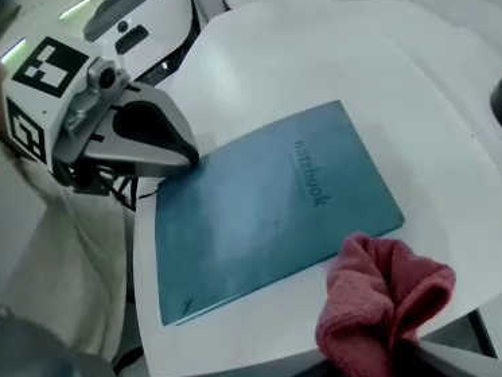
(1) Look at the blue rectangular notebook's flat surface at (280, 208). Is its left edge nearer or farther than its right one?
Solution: Farther.
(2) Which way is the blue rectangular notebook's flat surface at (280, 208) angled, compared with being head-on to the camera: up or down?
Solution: Up.
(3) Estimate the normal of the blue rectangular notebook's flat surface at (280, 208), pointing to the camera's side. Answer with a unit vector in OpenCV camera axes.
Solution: (-0.49, -0.50, -0.72)
